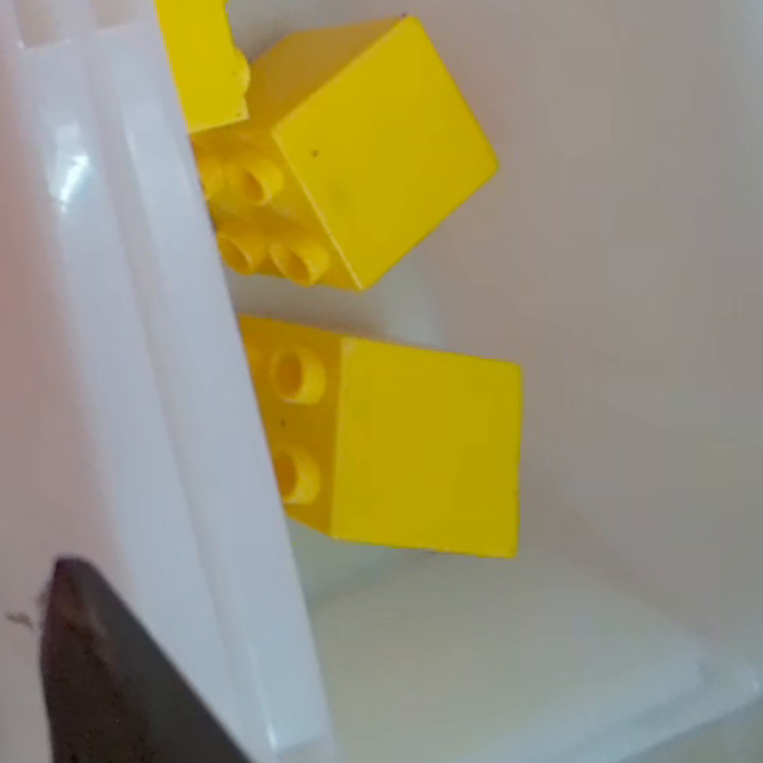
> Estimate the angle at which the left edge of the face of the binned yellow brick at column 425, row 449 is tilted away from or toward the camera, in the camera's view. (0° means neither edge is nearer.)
44 degrees toward.
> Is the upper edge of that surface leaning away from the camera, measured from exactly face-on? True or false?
False.
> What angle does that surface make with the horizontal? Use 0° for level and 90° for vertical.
1 degree.
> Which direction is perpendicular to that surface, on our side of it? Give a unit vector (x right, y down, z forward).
x=0.67, y=0.15, z=-0.73
